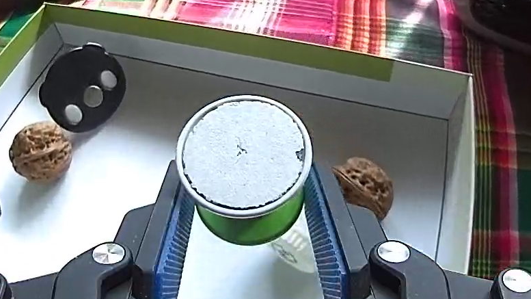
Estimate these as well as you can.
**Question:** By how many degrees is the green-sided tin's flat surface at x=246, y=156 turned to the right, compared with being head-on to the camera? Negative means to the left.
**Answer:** -4

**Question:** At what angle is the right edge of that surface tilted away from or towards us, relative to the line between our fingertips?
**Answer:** Towards us by 4°

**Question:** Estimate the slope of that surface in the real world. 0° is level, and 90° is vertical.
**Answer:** 5°

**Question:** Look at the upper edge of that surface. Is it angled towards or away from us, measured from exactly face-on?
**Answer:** Away from us

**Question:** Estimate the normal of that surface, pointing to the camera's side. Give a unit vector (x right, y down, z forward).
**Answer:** x=-0.02, y=-0.44, z=-0.90

